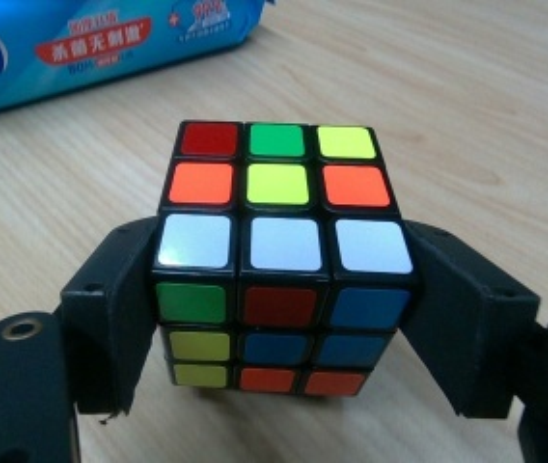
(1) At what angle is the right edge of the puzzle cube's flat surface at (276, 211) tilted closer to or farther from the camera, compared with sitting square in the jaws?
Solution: Farther from the camera by 1°
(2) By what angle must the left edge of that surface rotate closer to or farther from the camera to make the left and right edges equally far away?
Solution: Turn it farther from the camera by 7°
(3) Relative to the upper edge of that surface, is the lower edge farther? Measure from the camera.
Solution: Nope
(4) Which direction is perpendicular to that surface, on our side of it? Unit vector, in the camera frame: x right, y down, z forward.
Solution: (0.09, -0.64, -0.76)
